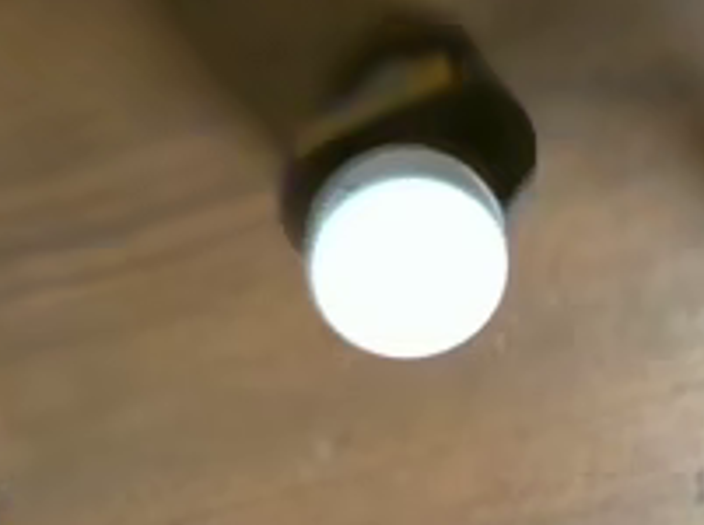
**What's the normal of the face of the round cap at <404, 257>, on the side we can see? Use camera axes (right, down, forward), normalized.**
[0.02, 0.42, -0.91]

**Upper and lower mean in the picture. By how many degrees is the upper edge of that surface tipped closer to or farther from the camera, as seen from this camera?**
Closer by 25°

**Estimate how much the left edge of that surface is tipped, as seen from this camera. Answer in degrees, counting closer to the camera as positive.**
4

